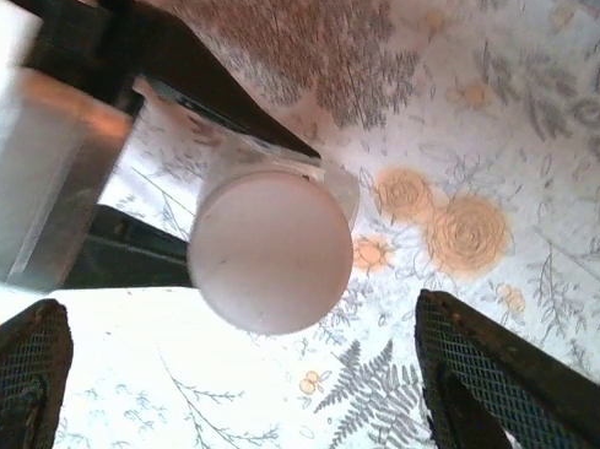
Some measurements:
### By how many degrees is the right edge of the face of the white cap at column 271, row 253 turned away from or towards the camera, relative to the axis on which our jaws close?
towards by 1°

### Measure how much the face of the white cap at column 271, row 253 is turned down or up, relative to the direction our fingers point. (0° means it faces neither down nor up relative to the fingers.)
up by 30°

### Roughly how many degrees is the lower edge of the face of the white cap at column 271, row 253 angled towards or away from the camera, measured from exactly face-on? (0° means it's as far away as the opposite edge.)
away by 8°

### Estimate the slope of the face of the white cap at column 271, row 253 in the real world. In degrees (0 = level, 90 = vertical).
5°

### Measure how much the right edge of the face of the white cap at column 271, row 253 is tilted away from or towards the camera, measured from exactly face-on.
away by 3°

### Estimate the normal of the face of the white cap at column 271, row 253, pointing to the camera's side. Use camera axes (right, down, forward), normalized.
x=0.11, y=0.09, z=-0.99

